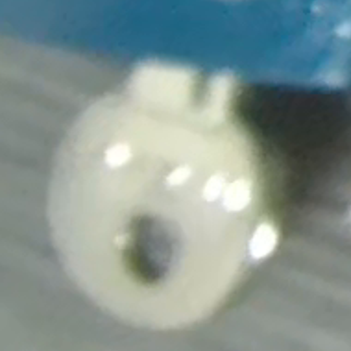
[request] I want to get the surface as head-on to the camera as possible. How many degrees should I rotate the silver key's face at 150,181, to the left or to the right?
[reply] turn it right by 51°
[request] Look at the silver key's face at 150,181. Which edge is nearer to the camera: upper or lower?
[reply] upper
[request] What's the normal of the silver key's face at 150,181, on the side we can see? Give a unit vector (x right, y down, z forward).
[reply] (-0.74, 0.26, -0.62)
